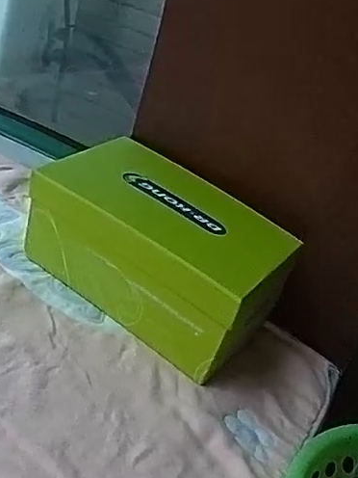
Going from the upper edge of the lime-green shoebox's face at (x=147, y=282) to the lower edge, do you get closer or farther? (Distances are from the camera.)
farther

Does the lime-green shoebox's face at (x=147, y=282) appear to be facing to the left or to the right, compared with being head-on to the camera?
to the left

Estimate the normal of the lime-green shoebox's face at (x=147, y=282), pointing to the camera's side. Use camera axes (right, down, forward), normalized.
x=-0.51, y=0.29, z=-0.81

